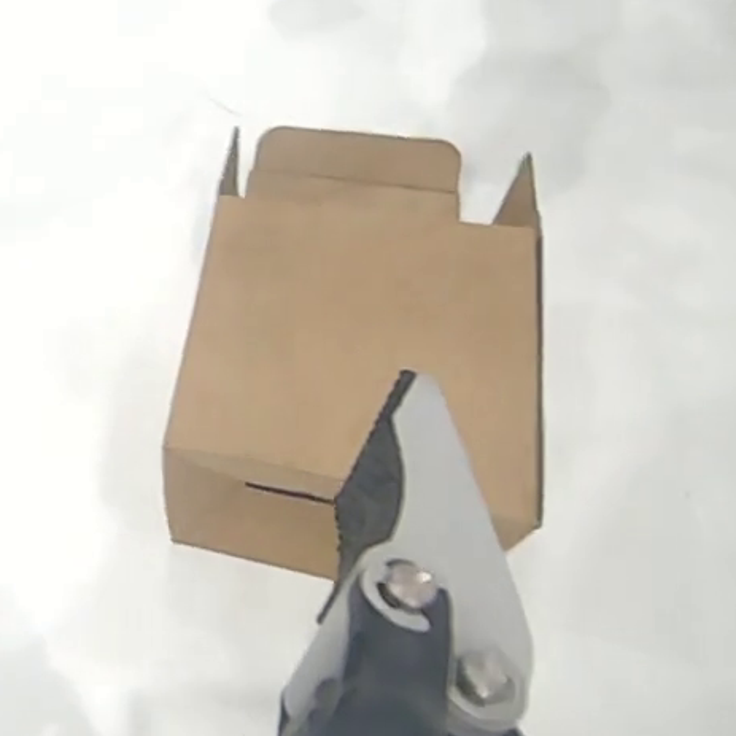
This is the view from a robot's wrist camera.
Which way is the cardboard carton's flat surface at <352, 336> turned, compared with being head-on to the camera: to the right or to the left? right
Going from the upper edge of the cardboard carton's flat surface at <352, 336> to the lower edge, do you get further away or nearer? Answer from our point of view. nearer
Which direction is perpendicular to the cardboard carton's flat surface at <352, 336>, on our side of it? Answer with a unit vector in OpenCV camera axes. [0.19, -0.45, -0.87]
